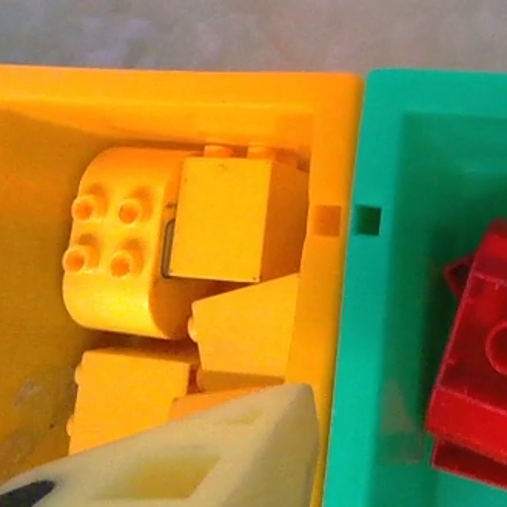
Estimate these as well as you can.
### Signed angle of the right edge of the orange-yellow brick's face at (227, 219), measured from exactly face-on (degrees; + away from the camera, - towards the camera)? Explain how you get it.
Normal (right, down, forward): [-0.44, -0.04, -0.90]
Result: -28

